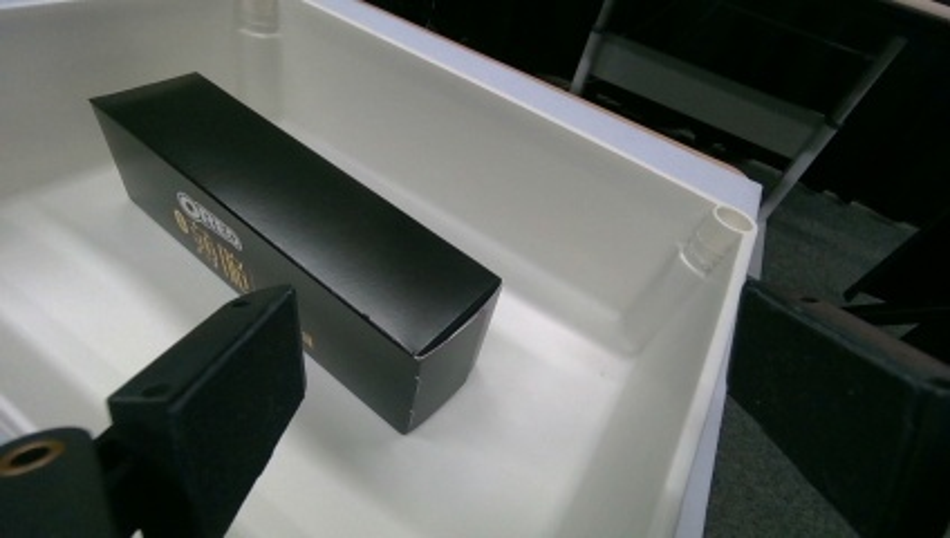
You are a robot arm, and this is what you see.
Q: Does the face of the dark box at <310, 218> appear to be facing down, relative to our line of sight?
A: no
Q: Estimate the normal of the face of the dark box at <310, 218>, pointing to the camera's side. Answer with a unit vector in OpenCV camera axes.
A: (0.18, -0.67, -0.72)
